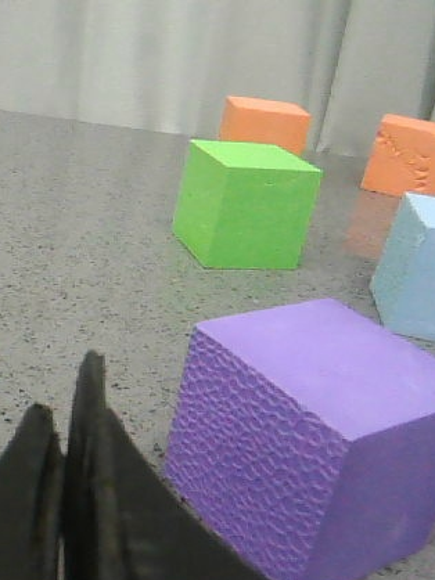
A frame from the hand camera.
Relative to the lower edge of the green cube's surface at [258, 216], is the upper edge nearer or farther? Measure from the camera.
nearer

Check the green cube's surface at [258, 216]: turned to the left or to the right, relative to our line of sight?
to the right

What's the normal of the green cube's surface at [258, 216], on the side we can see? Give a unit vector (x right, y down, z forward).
[0.38, 0.44, -0.81]

